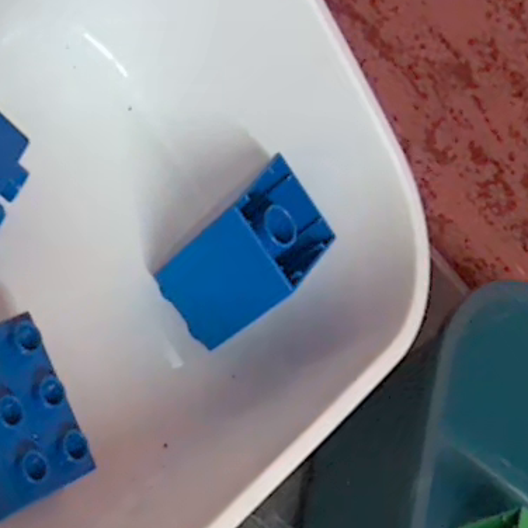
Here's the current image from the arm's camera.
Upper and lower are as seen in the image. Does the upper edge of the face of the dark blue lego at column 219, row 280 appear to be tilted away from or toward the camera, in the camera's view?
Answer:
Toward
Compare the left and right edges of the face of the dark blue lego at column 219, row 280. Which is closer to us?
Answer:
Right
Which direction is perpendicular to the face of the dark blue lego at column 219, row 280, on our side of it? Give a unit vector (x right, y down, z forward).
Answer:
x=-0.44, y=0.47, z=-0.77
